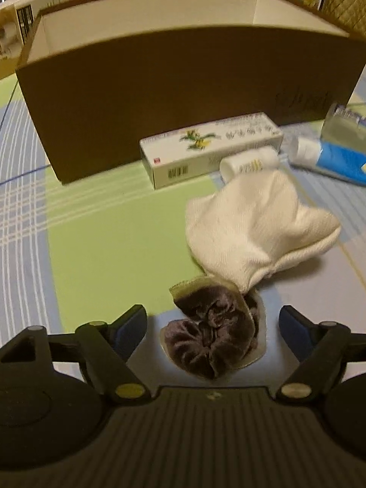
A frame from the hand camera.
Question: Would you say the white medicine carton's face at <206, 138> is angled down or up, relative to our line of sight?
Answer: Up.

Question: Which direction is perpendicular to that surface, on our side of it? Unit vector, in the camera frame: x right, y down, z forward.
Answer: (-0.01, -0.48, -0.88)

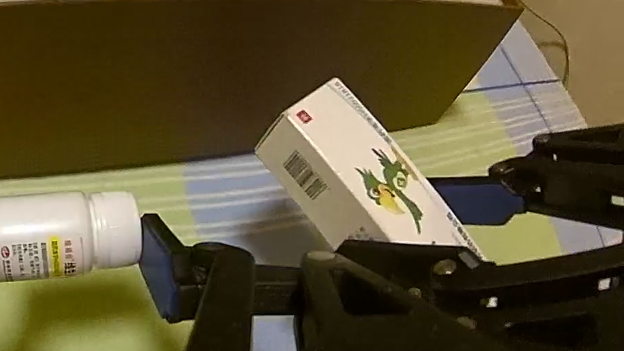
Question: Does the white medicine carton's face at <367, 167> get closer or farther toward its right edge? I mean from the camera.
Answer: Farther.

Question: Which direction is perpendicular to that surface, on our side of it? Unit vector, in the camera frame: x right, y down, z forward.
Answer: (0.49, -0.49, -0.72)

